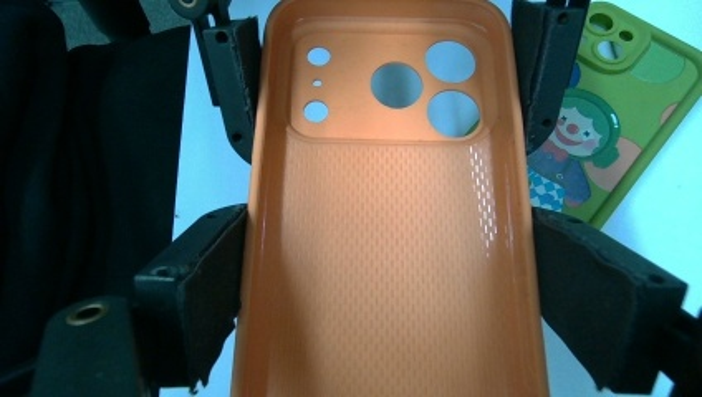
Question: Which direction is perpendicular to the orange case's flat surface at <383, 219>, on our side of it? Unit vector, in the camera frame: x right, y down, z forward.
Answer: x=0.00, y=-0.28, z=-0.96

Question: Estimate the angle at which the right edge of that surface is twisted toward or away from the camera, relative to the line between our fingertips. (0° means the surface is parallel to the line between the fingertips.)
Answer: 0°

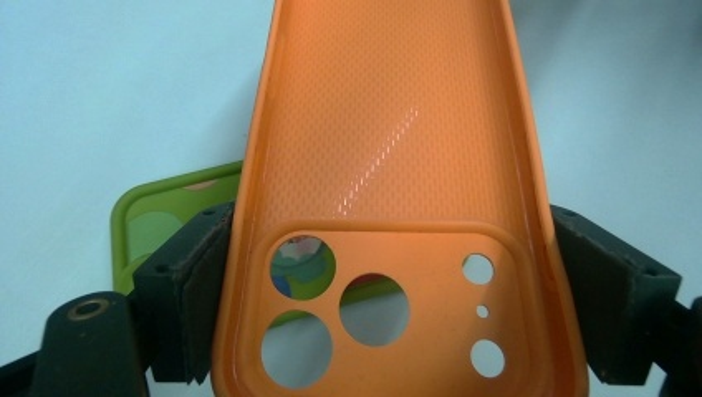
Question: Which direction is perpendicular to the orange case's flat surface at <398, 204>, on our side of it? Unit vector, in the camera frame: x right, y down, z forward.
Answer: x=-0.04, y=-0.41, z=-0.91

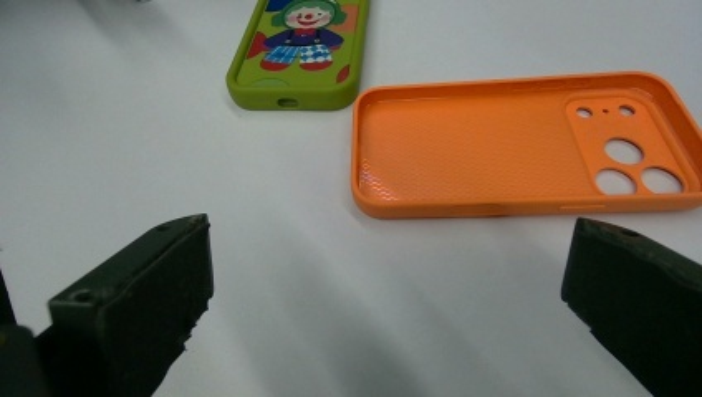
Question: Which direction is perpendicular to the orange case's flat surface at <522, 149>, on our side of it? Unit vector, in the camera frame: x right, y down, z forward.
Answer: x=-0.09, y=-0.50, z=-0.86

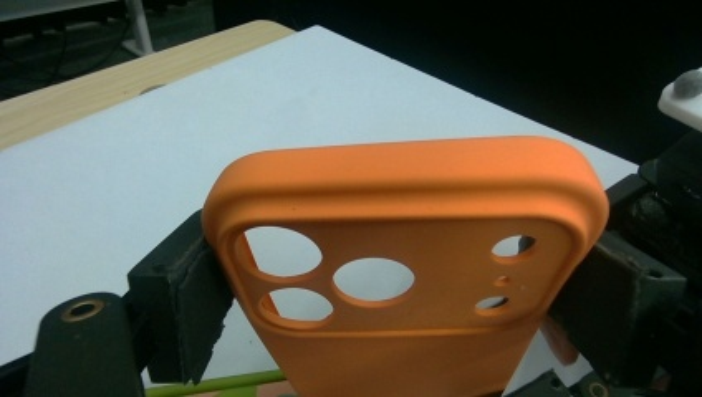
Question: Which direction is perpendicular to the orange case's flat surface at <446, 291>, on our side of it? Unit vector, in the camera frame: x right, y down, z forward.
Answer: x=-0.04, y=0.67, z=-0.75

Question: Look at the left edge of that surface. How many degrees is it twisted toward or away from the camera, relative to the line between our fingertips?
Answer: away by 2°

